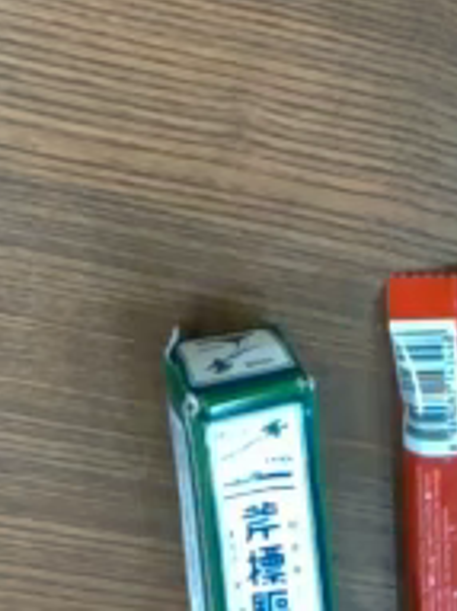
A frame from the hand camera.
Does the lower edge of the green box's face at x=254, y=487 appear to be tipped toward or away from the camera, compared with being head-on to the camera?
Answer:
Away
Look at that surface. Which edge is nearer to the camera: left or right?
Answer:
Left
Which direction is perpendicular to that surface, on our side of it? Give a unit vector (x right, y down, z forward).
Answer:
[0.20, 0.40, -0.90]
